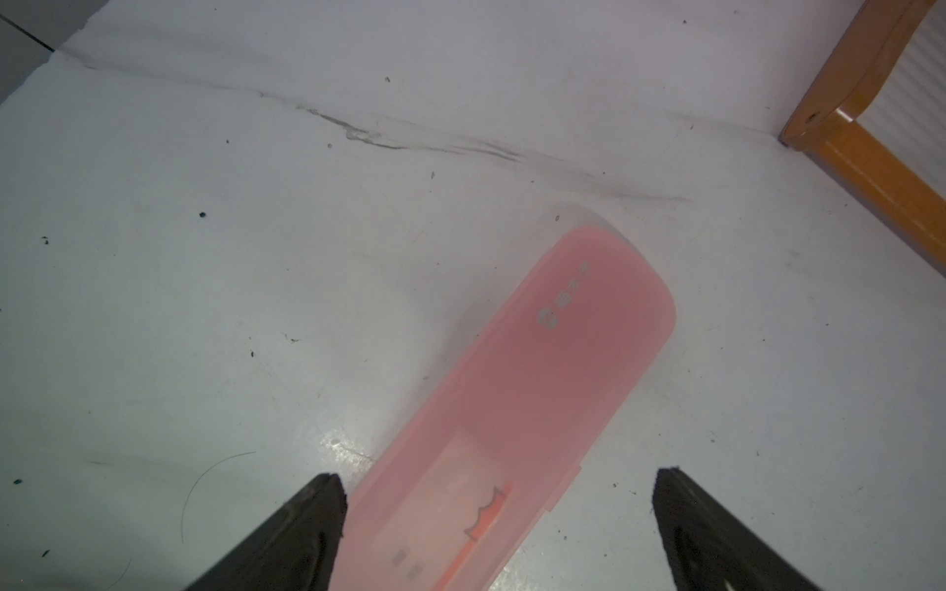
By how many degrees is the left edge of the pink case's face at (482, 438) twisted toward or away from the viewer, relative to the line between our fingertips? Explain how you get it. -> Normal (right, down, forward): [0.09, -0.02, -1.00]
Line between the fingertips: [1.00, 0.00, -0.04]
Result: 8° toward
